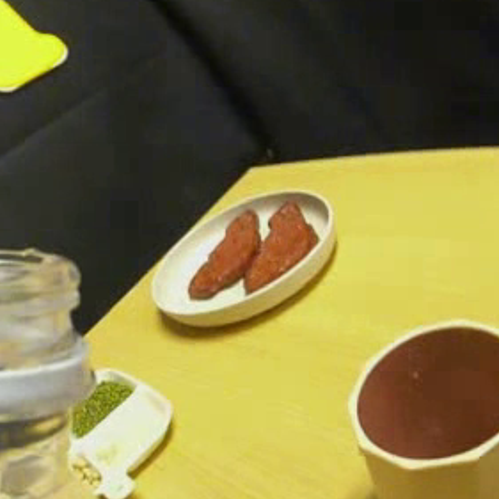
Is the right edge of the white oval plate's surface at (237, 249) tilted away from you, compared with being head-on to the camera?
nope
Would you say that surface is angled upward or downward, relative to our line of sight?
up
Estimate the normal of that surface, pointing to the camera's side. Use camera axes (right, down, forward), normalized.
x=-0.46, y=-0.78, z=-0.42
